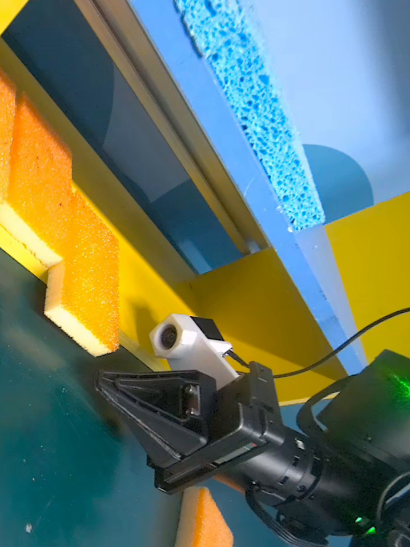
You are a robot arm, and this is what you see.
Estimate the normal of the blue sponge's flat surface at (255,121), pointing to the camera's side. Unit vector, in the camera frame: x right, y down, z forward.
(0.17, 0.80, -0.57)
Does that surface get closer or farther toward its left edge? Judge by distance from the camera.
closer
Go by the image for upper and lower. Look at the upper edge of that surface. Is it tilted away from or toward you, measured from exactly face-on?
toward me
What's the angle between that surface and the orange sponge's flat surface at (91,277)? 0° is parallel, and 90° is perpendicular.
86 degrees
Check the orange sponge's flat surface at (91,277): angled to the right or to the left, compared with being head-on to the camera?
to the right
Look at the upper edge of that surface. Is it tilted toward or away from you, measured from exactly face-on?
away from me
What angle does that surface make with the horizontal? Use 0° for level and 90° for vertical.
4 degrees
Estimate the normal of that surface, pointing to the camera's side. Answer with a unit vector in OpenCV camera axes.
(0.92, -0.29, -0.26)
